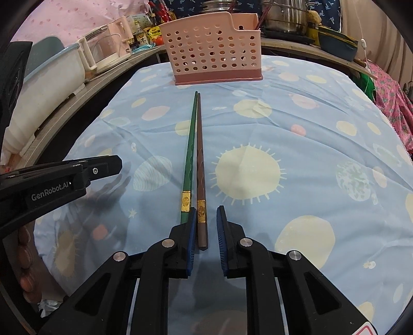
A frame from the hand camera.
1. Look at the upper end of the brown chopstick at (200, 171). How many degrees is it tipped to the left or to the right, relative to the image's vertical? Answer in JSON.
{"direction": "left", "degrees": 2}
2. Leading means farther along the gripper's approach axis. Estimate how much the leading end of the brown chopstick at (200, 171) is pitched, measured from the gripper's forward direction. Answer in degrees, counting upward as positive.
38
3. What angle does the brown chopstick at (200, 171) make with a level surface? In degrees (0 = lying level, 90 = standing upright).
1 deg
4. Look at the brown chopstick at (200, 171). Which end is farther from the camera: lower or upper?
the upper end
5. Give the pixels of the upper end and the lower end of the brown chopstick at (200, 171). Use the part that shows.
(198, 92) and (203, 250)
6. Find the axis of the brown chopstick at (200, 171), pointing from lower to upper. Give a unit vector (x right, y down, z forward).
x=-0.04, y=-0.77, z=0.63
